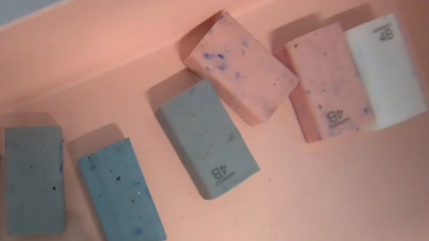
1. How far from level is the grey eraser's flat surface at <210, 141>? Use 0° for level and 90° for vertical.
4 deg.
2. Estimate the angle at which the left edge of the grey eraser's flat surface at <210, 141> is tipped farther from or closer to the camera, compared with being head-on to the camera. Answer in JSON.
{"direction": "closer", "degrees": 30}
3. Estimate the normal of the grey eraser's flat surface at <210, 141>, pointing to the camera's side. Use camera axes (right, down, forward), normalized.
(0.50, -0.23, -0.84)
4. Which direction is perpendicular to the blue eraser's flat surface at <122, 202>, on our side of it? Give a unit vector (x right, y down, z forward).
(0.38, -0.25, -0.89)
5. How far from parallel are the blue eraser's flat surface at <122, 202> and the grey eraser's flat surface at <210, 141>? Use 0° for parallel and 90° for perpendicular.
7 deg.
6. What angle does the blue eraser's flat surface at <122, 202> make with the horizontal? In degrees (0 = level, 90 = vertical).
6 deg.
